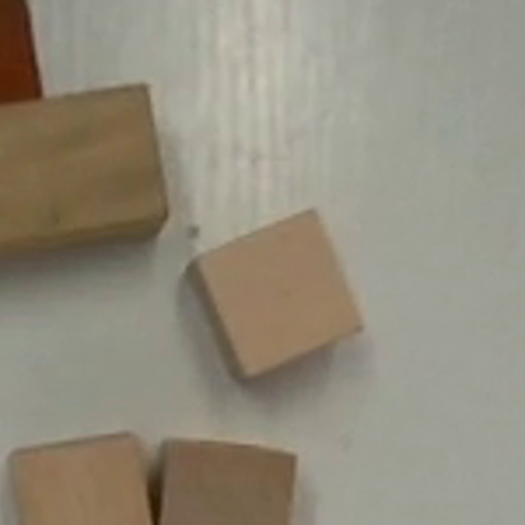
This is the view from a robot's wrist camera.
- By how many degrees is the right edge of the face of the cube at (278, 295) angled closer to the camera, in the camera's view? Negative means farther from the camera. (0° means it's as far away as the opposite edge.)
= -9
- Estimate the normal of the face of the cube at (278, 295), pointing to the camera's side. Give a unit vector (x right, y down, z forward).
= x=0.14, y=-0.09, z=-0.99
